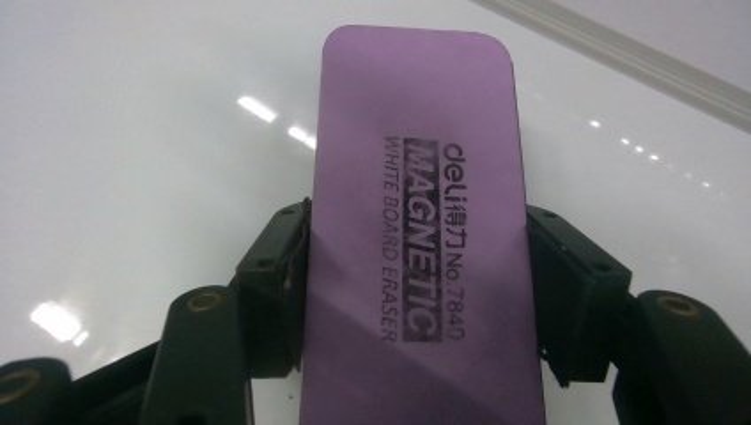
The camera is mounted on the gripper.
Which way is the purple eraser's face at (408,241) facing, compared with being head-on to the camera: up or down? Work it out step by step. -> Normal (right, down, forward): (0.06, -0.23, -0.97)
Result: up
